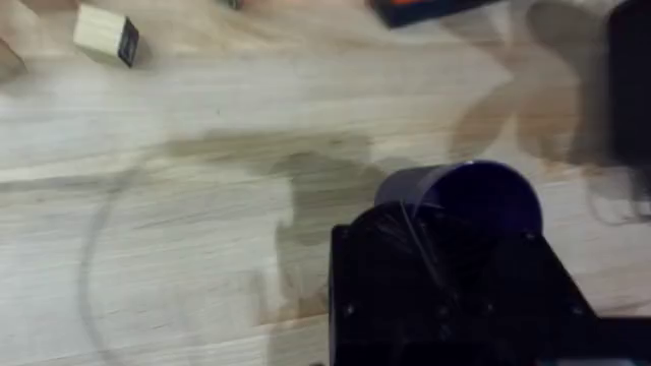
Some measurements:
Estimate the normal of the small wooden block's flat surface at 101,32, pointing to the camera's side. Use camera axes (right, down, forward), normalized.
x=0.12, y=0.03, z=-0.99

